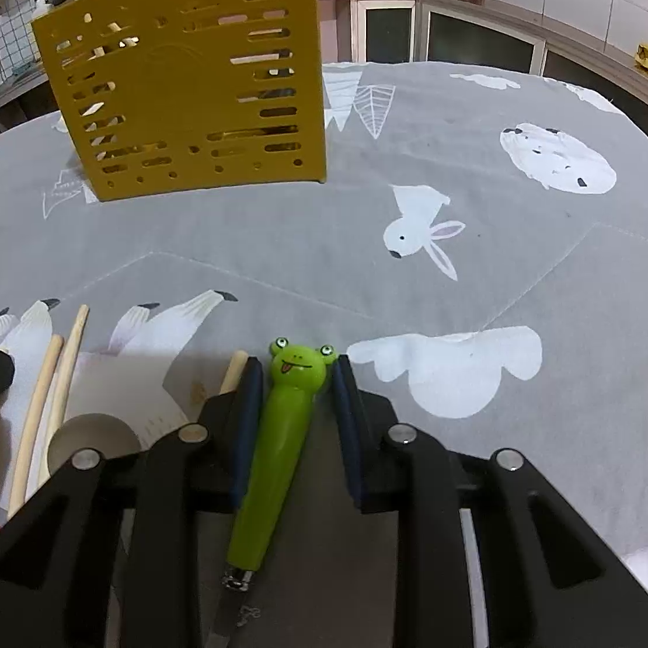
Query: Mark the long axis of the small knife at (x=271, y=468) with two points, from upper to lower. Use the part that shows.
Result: (x=307, y=340) and (x=234, y=593)
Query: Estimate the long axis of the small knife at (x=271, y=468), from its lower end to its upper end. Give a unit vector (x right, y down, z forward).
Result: [0.22, -0.90, 0.38]
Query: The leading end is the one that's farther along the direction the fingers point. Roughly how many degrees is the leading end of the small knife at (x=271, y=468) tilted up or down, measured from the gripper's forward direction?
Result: Up by 45 deg.
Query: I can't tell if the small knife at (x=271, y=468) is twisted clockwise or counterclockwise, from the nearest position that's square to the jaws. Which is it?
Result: Clockwise.
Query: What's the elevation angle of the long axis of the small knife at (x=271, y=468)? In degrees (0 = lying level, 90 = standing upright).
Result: 8 deg.
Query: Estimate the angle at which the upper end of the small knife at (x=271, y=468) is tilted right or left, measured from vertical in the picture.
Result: Right by 16 deg.
